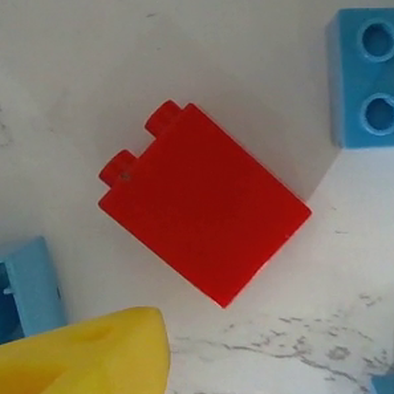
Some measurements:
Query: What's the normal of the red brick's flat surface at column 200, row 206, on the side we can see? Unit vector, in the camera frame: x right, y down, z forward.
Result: [-0.09, 0.14, -0.99]
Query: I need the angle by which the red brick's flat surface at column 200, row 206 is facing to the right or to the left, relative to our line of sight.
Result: 5° left
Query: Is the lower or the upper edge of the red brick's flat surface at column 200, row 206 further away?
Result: lower
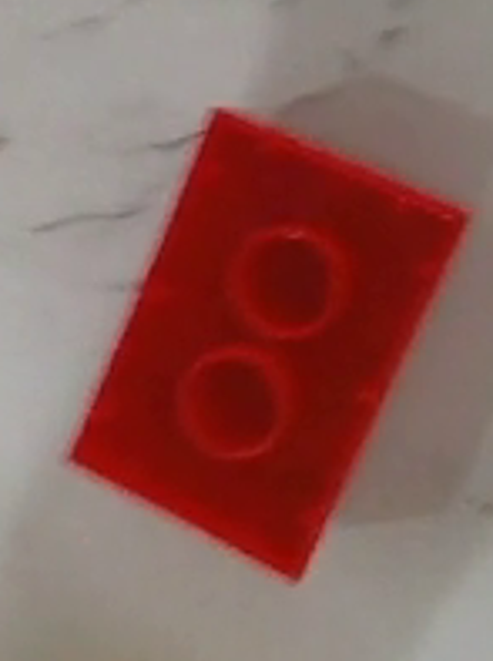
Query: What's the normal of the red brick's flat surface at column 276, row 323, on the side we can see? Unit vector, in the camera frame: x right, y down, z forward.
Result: [-0.25, 0.16, -0.96]
